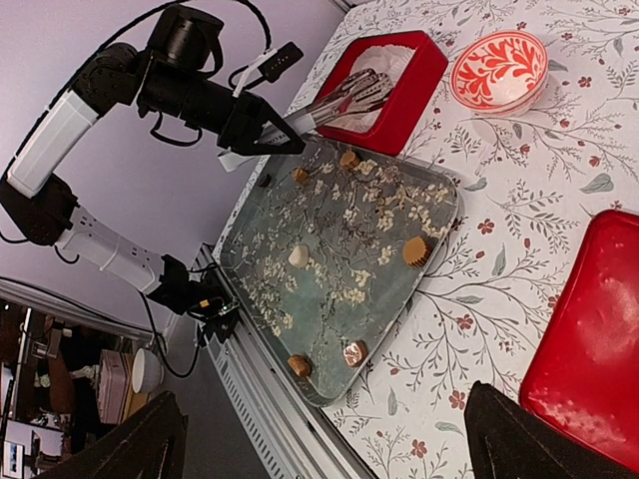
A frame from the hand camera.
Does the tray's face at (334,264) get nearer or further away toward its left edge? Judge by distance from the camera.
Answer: Further away.
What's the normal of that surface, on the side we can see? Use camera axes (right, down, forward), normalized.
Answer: (-0.71, -0.33, -0.62)
